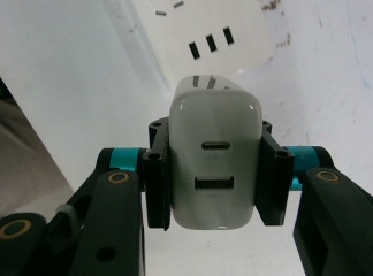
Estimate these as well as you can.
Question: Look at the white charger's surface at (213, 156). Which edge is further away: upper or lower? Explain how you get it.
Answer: Normal (right, down, forward): (0.01, 0.28, -0.96)
Result: Lower

